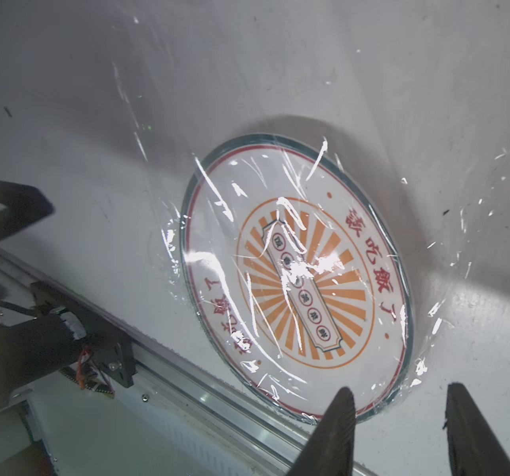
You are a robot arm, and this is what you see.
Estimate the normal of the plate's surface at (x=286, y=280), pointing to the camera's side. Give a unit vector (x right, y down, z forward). (-0.70, 0.26, -0.66)
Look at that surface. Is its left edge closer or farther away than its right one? farther away
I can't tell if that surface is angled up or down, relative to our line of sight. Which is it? down
